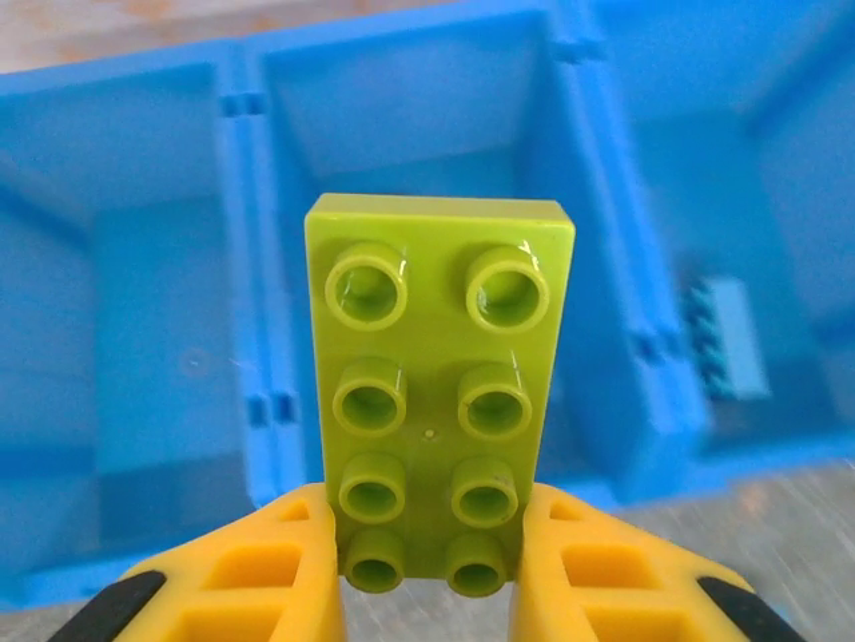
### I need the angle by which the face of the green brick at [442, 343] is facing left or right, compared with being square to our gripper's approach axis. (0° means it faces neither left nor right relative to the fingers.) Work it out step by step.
Normal (right, down, forward): (-0.01, 0.37, -0.93)
Fingers: (0.00, -0.43, 0.90)
Result: 0 degrees

